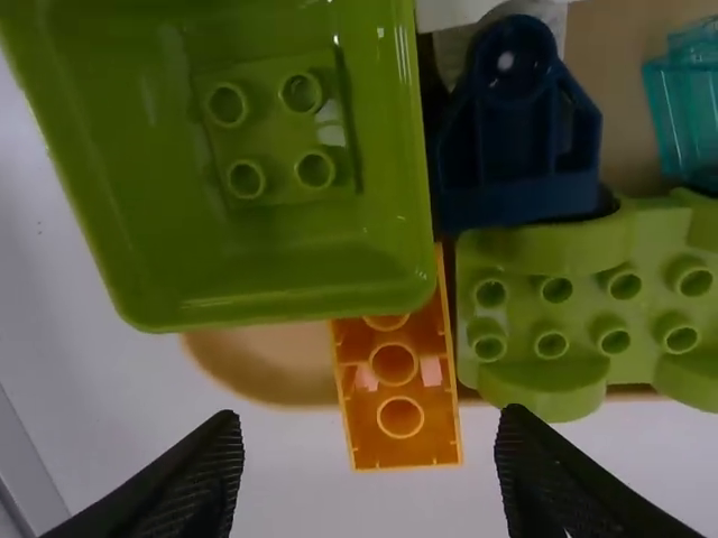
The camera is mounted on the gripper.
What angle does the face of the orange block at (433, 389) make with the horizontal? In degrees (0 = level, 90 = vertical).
13°
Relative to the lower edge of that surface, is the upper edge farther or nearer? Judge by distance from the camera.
nearer
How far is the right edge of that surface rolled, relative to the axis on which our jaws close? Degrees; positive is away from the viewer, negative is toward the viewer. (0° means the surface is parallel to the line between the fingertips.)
-5
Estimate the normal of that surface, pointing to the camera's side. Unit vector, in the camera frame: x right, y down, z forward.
(-0.12, 0.20, -0.97)
